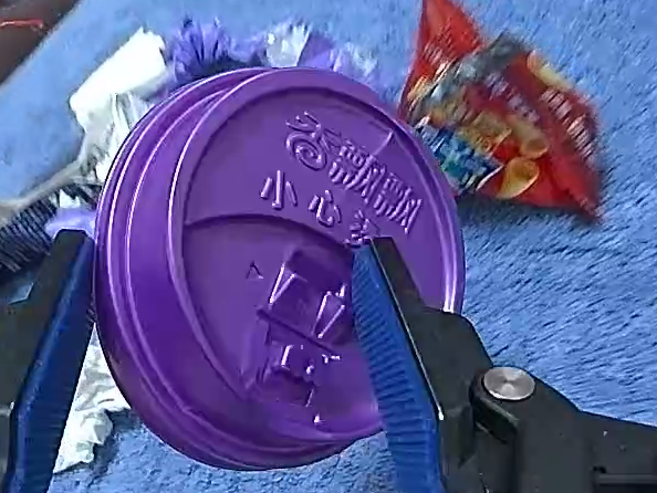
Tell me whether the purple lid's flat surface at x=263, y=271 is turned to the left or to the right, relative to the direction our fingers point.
To the right.
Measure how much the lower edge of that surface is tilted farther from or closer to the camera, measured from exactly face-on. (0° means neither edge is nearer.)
Closer to the camera by 10°.
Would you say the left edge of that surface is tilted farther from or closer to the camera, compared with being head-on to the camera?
Closer to the camera.
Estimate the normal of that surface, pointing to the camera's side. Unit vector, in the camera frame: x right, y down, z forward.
(0.52, -0.19, -0.83)
